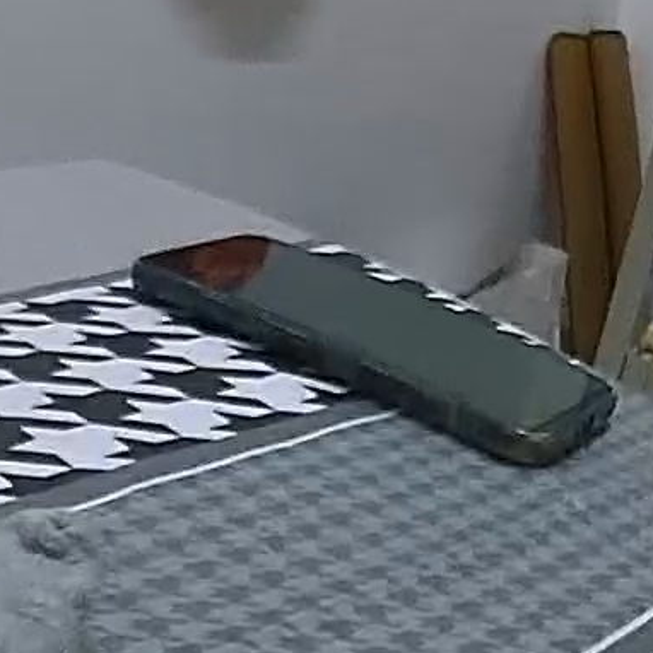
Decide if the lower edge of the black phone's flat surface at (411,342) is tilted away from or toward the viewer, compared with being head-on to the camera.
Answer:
Toward
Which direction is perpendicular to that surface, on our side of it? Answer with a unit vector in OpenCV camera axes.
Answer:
[0.18, -0.91, -0.37]
